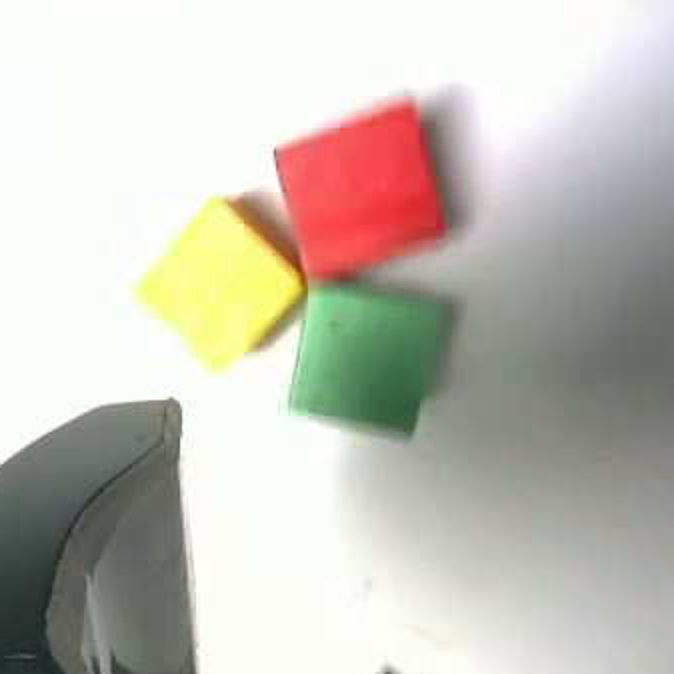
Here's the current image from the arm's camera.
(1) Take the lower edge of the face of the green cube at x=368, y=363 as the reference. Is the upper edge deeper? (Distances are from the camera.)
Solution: No.
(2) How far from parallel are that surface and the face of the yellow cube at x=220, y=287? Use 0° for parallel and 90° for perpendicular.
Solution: 3 degrees.
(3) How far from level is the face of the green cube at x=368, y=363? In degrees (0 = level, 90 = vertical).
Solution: 3 degrees.
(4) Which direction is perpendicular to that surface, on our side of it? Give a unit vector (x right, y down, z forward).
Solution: [-0.02, 0.16, -0.99]
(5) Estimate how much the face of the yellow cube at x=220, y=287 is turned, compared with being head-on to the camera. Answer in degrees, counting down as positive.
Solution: 8
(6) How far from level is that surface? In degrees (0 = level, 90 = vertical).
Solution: 3 degrees.
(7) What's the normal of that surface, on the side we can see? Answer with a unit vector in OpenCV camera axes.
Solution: [-0.05, 0.20, -0.98]
